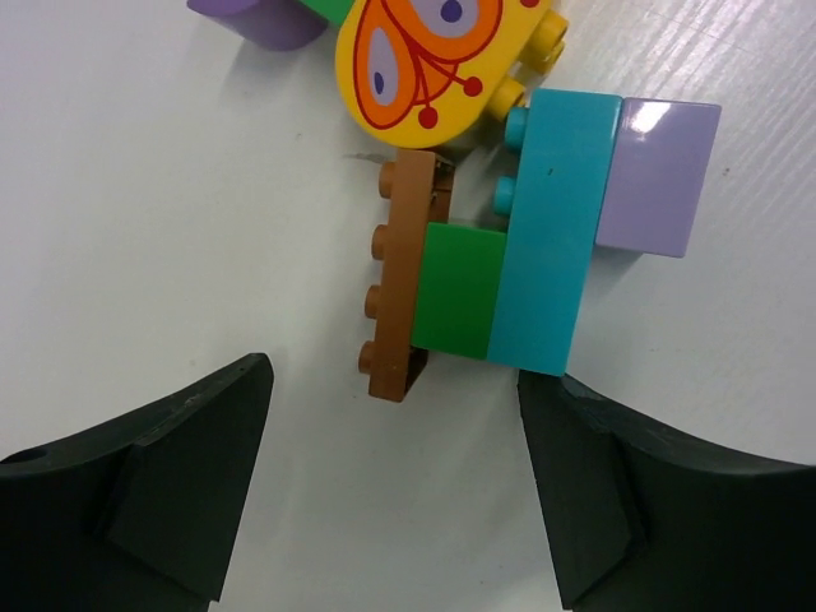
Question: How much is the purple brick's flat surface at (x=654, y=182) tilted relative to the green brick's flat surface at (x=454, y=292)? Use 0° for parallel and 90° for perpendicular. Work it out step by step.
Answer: Normal (right, down, forward): x=-0.25, y=0.19, z=-0.95
Other normal: x=-0.28, y=0.18, z=-0.94
Result: 2 degrees

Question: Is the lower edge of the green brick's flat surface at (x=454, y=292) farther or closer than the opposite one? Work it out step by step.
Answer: Normal (right, down, forward): x=-0.28, y=0.18, z=-0.94
Result: farther

